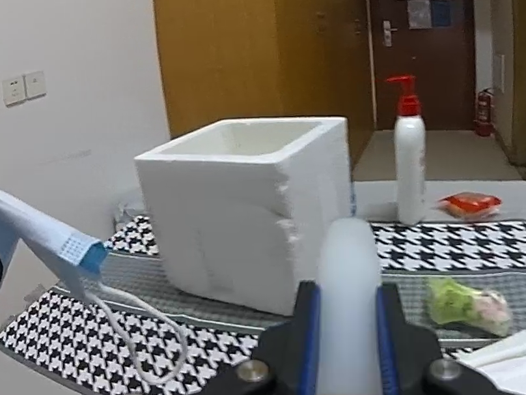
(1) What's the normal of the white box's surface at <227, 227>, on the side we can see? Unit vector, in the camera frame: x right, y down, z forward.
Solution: [-0.47, 0.39, -0.79]
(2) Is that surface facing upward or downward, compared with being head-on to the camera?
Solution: Downward
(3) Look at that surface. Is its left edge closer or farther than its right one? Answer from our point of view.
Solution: Farther
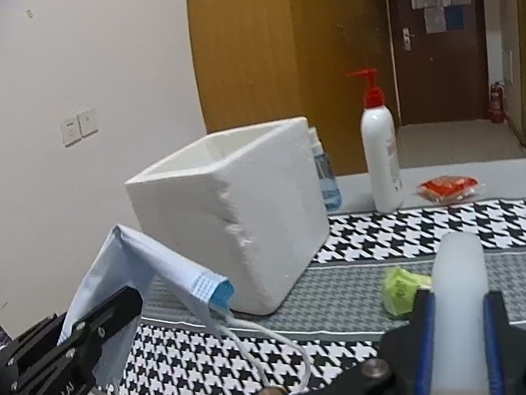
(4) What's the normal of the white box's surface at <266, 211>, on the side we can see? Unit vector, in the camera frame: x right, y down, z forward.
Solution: [0.78, -0.03, -0.63]
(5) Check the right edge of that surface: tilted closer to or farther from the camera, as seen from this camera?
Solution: Farther from the camera
